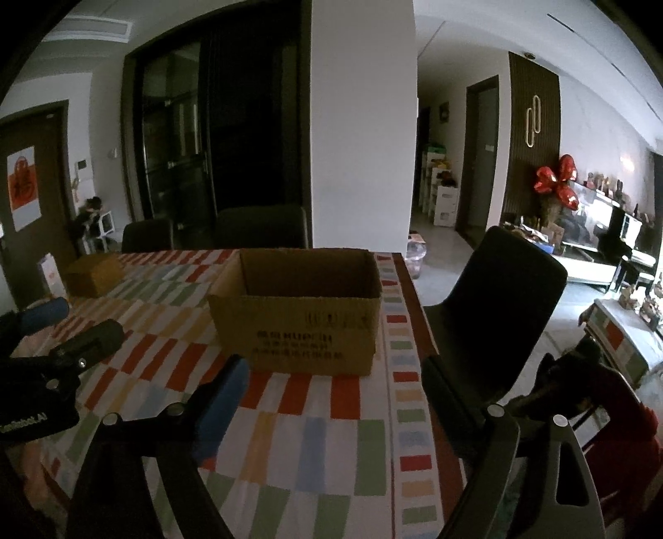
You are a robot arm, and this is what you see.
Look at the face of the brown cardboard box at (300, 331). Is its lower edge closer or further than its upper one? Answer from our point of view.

Further

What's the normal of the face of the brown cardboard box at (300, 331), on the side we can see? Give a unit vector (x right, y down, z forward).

x=-0.05, y=0.49, z=-0.87

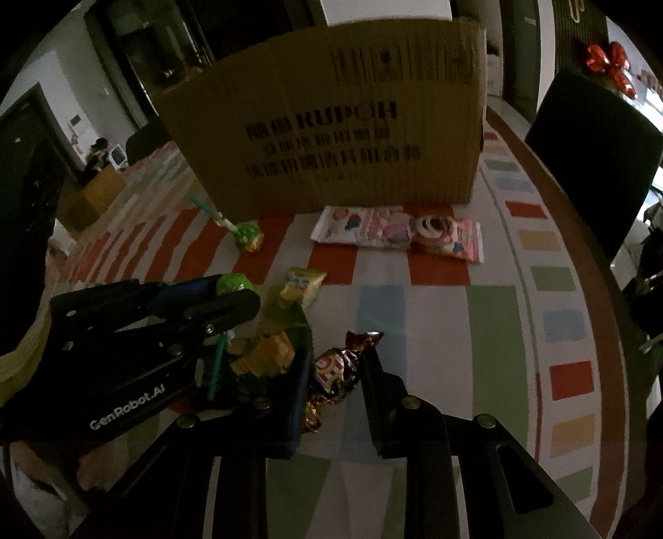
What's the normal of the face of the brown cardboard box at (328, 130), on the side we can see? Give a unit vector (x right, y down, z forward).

x=-0.10, y=0.84, z=-0.54

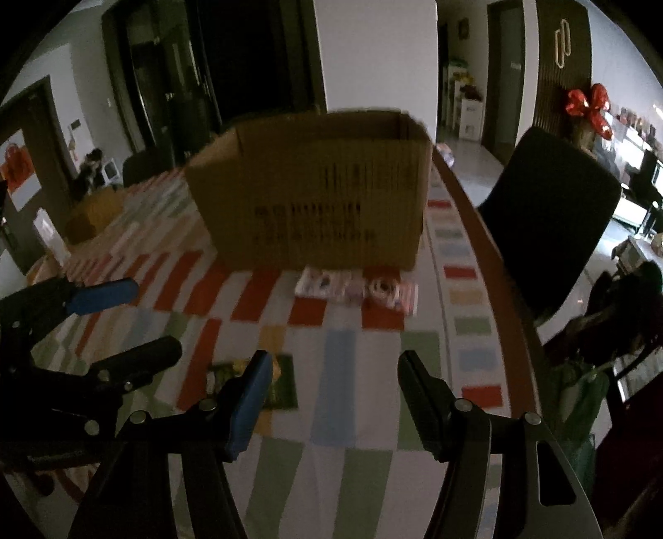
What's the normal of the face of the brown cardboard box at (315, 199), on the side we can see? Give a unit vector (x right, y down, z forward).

x=-0.09, y=0.74, z=-0.66

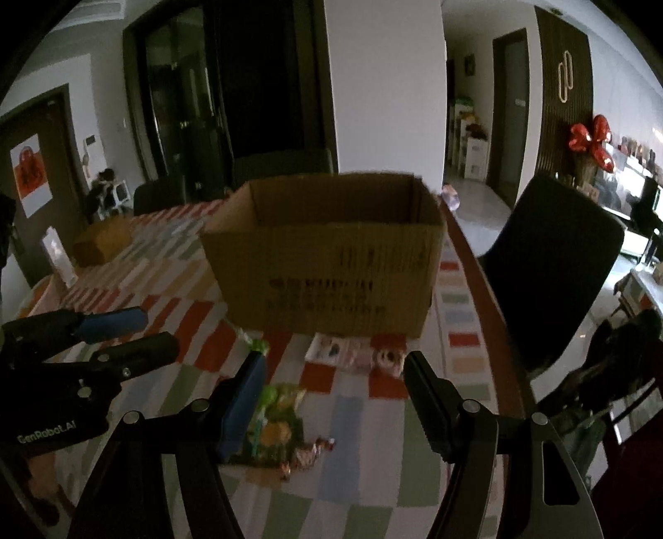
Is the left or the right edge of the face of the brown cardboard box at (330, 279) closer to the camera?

Right

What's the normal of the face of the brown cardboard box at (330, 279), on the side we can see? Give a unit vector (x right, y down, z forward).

x=-0.12, y=0.64, z=-0.76

